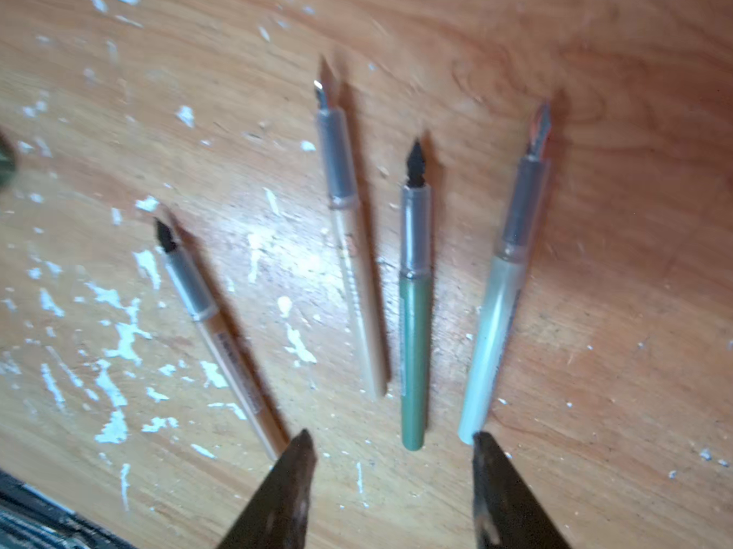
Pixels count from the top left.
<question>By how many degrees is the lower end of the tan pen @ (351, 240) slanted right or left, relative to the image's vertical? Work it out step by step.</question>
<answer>Ends: lower (377, 397); upper (324, 79)
Result: Right by 10 deg.</answer>
